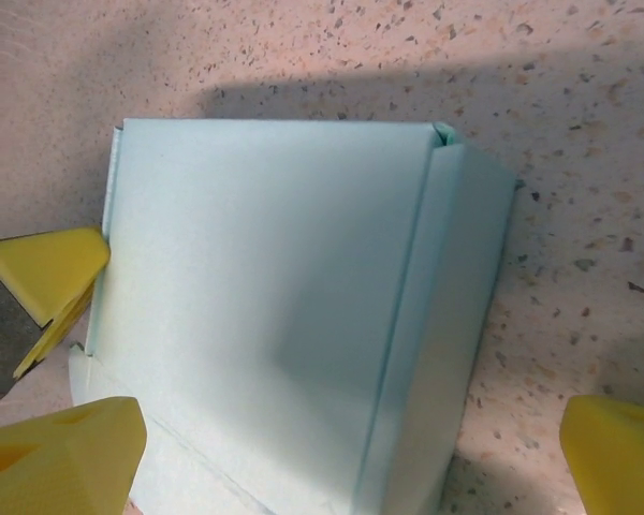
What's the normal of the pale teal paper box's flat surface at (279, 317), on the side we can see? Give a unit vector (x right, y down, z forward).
x=-0.65, y=-0.04, z=-0.76
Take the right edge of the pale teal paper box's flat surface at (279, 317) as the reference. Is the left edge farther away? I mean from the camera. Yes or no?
yes
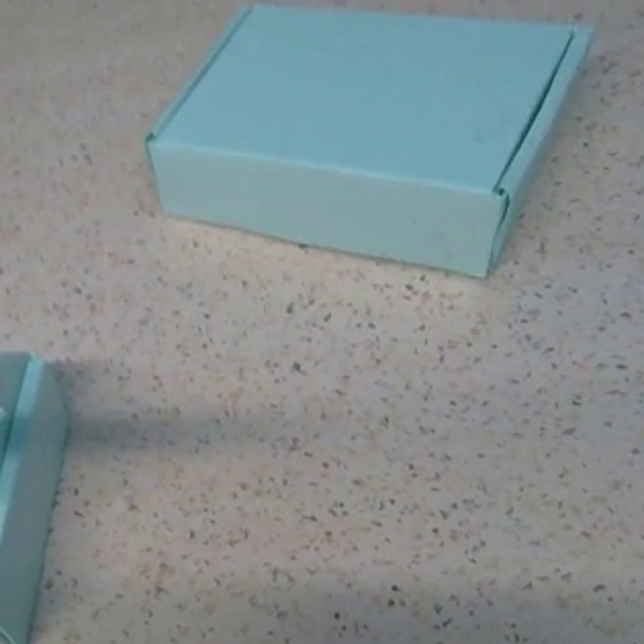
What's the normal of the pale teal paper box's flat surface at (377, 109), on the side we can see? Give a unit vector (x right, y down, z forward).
x=-0.04, y=-0.66, z=-0.75
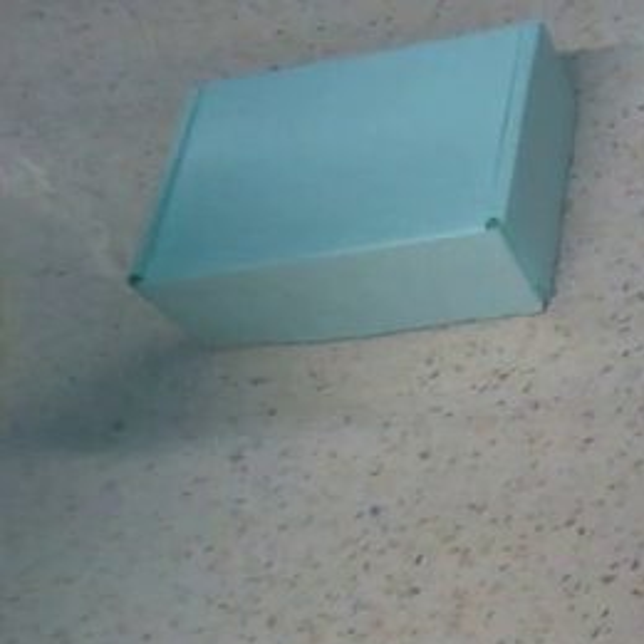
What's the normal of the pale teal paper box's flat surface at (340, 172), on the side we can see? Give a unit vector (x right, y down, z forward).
x=-0.54, y=-0.57, z=-0.62
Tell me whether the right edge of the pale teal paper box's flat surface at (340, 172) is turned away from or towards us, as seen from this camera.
towards us
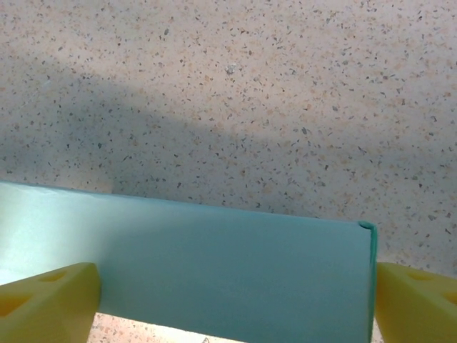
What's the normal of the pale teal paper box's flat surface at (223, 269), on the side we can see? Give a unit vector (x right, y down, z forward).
x=-0.18, y=-0.20, z=-0.96
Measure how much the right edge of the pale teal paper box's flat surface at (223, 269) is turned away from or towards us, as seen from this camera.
11° towards us
